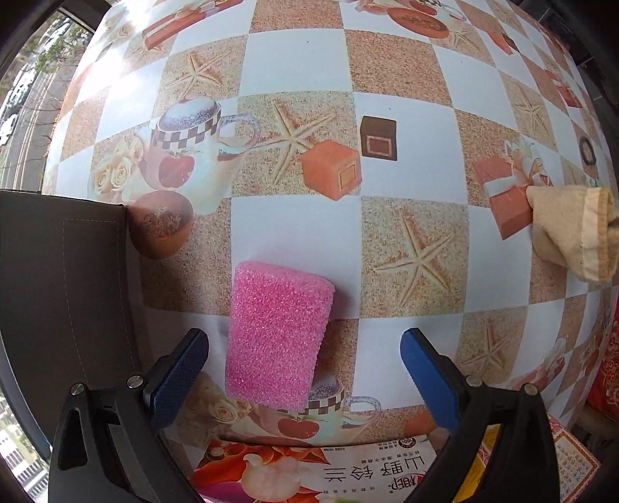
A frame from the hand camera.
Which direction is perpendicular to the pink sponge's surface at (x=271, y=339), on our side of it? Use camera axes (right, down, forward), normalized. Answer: x=-0.01, y=0.02, z=-1.00
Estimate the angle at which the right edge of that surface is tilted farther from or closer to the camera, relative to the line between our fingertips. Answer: 3 deg closer to the camera
